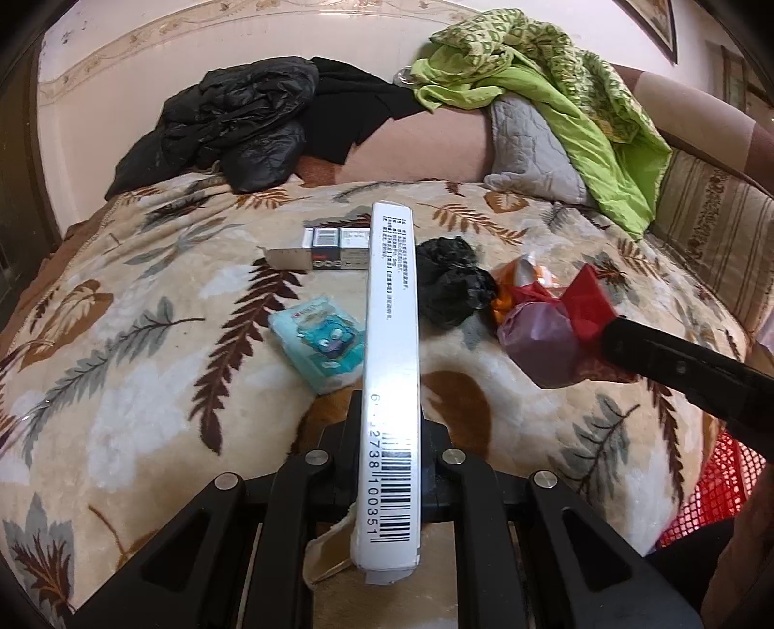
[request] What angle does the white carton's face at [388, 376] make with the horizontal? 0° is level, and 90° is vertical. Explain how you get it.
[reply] Normal (right, down, forward): [0.26, -0.46, -0.85]
Up: [0.07, -0.76, -0.65]
Result: 24 deg.
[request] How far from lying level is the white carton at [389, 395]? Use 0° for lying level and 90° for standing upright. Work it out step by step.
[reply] Ends: upper [392, 202]; lower [385, 584]
Axis, lower to upper (right, down, forward): [0.02, -0.88, 0.48]
Up: [0.07, -0.76, -0.65]
Result: 21 deg.
